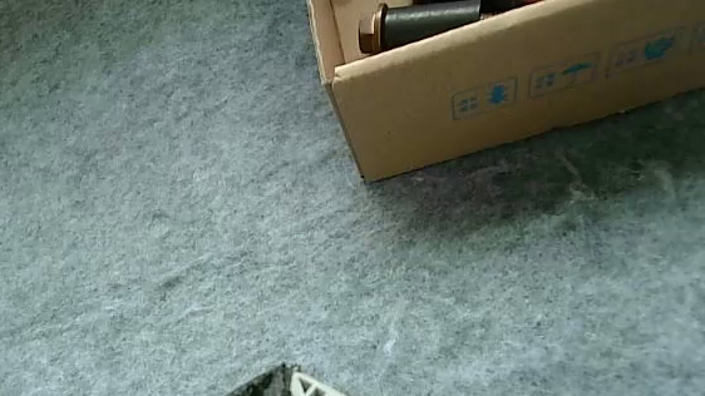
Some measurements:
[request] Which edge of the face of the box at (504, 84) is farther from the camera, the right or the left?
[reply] the right edge
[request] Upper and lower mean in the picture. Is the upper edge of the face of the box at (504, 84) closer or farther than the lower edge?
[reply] closer
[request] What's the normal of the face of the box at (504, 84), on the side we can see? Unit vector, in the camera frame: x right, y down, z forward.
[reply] x=0.17, y=0.80, z=-0.57
